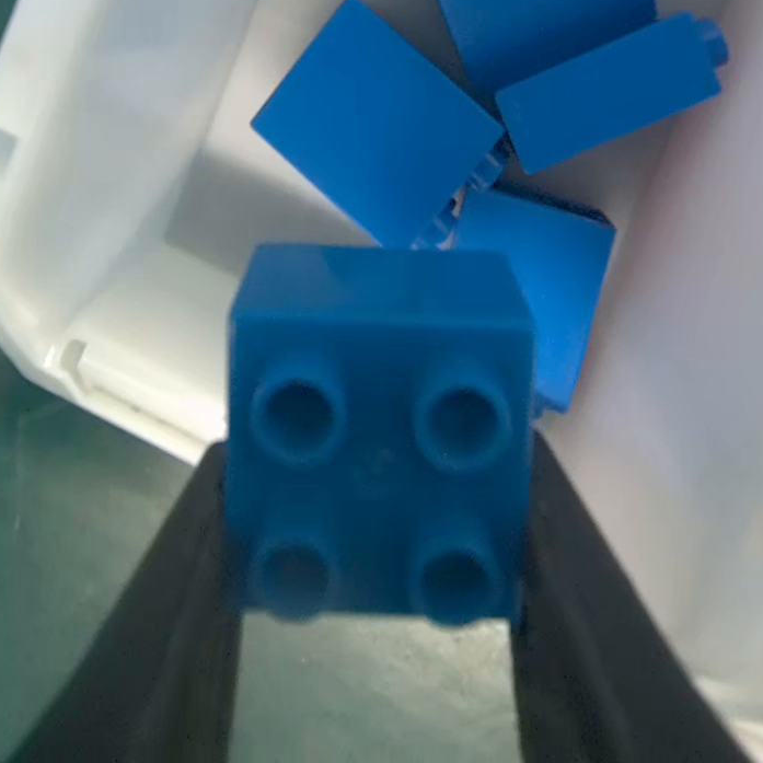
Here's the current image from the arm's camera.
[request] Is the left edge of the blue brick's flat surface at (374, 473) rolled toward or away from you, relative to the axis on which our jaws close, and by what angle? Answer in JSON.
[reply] {"direction": "away", "degrees": 2}
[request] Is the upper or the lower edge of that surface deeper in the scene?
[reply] Lower
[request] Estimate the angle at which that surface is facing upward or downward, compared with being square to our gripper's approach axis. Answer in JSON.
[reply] {"direction": "up", "degrees": 22}
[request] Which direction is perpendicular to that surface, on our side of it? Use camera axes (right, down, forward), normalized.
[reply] x=0.00, y=0.46, z=-0.89
